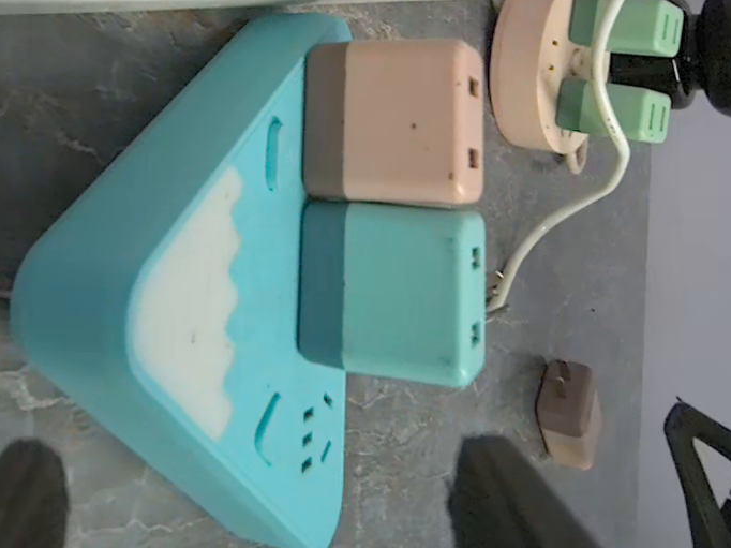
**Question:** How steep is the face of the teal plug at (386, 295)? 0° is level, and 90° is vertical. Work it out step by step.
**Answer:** Normal (right, down, forward): x=-0.17, y=0.12, z=-0.98
Up: x=0.86, y=0.11, z=-0.50
Result: 69°

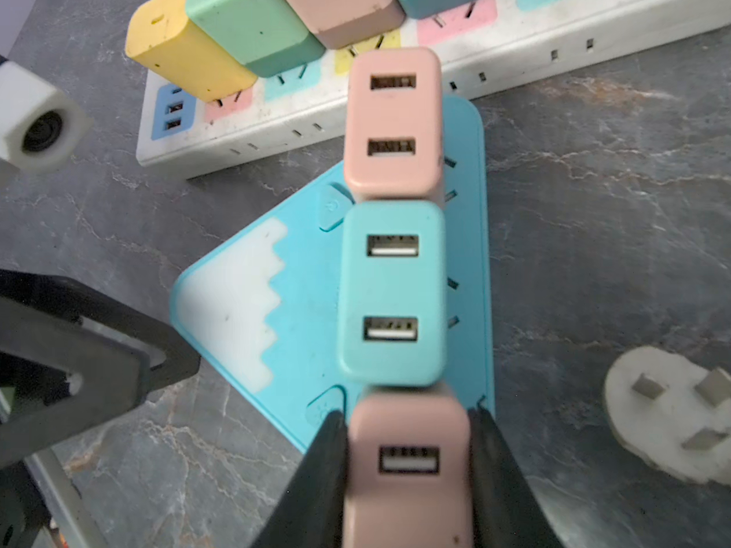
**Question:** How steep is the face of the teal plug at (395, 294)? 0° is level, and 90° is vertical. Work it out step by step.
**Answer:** Normal (right, down, forward): x=-0.11, y=-0.16, z=-0.98
Up: x=-0.47, y=-0.13, z=-0.87
Result: 22°

